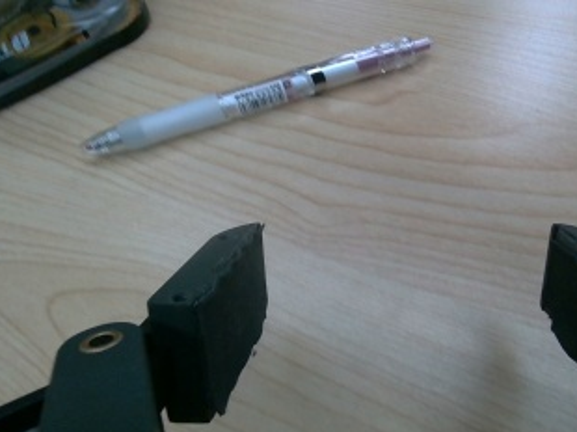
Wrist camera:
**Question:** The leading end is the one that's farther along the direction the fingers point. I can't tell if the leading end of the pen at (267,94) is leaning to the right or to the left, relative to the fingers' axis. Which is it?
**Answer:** Right.

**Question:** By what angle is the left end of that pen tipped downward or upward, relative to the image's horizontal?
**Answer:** 17 degrees down.

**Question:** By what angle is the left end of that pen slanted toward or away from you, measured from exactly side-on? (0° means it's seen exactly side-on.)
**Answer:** 5 degrees toward.

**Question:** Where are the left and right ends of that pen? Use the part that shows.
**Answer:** (85,151) and (431,43)

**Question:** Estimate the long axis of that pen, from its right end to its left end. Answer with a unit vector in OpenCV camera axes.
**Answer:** (-0.93, 0.36, -0.02)

